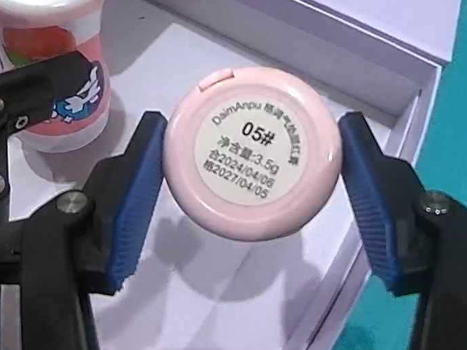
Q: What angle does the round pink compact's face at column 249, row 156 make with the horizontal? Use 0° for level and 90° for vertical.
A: 15 degrees
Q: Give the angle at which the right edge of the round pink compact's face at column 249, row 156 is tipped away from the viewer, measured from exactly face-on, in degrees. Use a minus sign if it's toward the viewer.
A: -6
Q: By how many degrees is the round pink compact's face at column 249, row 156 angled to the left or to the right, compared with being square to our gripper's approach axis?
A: Left by 8 degrees
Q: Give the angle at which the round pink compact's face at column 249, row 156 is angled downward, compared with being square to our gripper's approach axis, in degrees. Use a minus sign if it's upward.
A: -39
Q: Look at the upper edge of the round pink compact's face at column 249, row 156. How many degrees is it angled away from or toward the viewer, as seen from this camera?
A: Away by 4 degrees
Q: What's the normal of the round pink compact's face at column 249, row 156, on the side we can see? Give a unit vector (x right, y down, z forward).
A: [-0.15, -0.03, -0.99]
